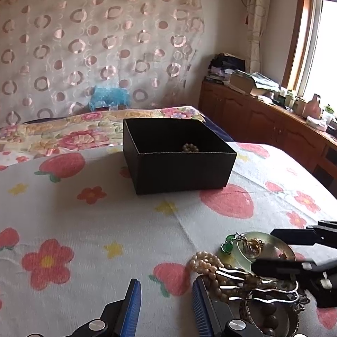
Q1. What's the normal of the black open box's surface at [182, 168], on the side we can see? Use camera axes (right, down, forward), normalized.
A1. [0.29, 0.53, -0.79]

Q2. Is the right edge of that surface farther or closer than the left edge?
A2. farther

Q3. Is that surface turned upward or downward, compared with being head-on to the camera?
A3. downward

